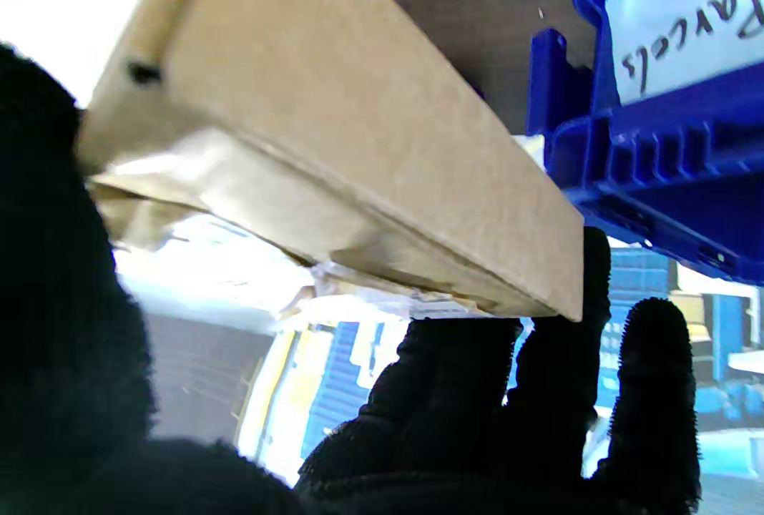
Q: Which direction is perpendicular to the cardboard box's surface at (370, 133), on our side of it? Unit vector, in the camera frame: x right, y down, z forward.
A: (0.61, -0.05, -0.79)
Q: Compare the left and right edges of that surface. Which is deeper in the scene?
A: right
